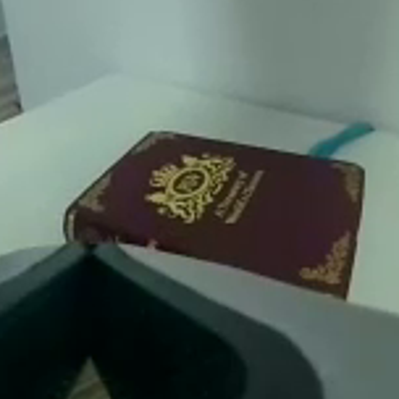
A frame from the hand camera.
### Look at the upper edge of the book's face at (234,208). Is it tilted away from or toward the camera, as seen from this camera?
Away.

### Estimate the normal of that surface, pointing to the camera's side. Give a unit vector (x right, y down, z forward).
(-0.04, -0.78, -0.62)

